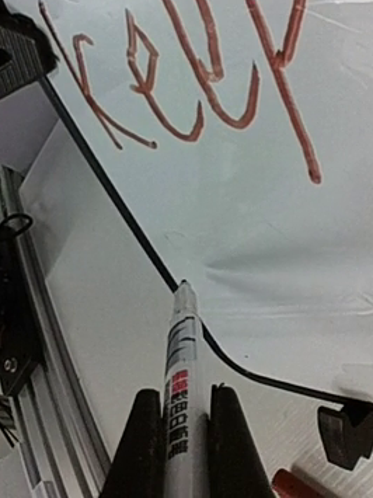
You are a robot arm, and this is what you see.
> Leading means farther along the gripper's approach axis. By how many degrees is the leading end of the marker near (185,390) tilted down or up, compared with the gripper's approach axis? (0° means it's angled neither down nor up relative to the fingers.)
down by 22 degrees
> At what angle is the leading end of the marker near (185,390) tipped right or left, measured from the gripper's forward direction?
left by 1 degree
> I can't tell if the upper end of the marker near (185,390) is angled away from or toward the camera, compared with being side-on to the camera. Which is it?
away
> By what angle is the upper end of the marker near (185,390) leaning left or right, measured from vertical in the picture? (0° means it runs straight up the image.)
0 degrees
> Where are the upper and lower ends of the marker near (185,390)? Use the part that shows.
(184,282) and (186,497)
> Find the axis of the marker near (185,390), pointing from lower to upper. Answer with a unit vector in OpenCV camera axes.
x=-0.01, y=-0.26, z=0.97
